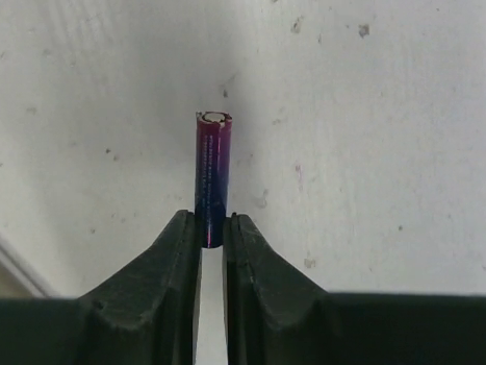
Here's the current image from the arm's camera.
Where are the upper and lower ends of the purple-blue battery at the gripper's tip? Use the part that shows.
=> 214,112 and 211,247
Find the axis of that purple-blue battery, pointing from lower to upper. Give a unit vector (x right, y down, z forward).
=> [0.04, -0.91, -0.40]
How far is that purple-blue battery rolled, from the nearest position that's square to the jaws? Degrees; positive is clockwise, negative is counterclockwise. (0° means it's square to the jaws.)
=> 1
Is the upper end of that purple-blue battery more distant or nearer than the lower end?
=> nearer
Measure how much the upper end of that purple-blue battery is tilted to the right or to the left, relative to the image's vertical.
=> to the right by 1 degree
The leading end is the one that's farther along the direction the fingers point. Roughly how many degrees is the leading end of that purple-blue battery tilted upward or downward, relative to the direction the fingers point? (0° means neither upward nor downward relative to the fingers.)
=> upward by 62 degrees
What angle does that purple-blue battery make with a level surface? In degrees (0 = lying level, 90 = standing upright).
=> 4 degrees
